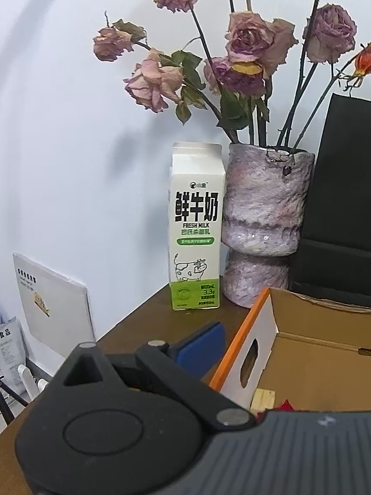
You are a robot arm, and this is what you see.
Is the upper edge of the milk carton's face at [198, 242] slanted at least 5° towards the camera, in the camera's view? yes
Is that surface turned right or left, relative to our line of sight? right
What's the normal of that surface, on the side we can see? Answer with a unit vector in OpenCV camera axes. x=0.10, y=0.34, z=-0.94
